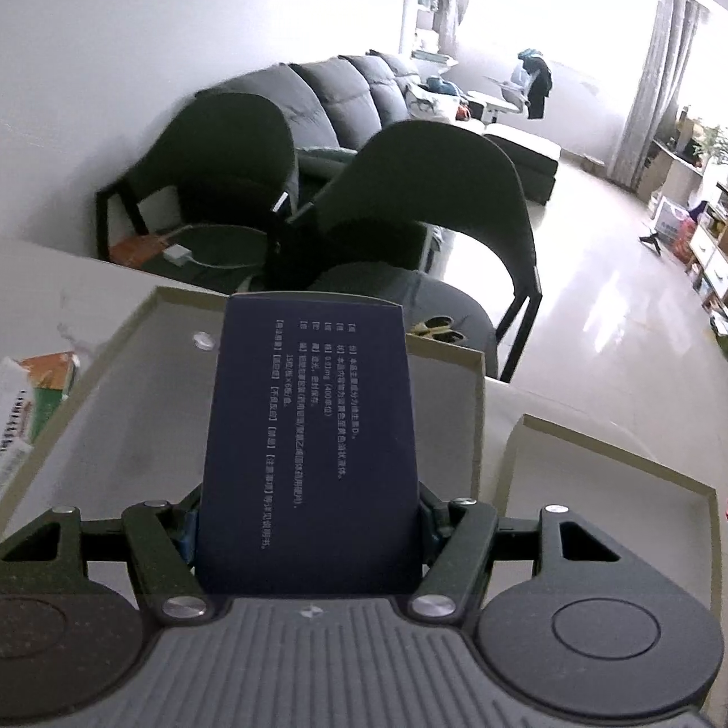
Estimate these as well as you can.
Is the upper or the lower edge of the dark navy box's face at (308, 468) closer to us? Lower
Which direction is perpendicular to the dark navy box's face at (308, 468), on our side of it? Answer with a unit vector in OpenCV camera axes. [0.19, -0.47, -0.86]
